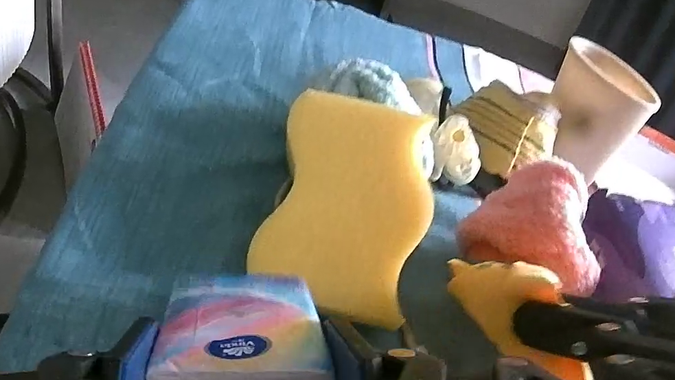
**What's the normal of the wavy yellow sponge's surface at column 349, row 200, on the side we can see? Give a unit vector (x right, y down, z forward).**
(0.09, -0.41, -0.91)

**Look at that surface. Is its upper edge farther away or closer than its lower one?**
farther away

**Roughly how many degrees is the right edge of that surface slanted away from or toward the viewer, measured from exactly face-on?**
7° away

